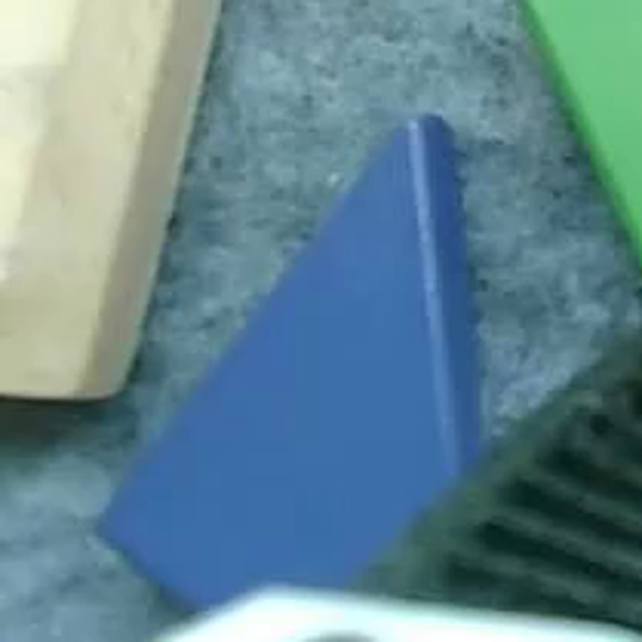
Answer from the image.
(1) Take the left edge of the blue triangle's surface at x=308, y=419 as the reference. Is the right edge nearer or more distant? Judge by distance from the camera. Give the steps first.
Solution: Normal (right, down, forward): x=-0.38, y=-0.09, z=-0.92
Result: nearer
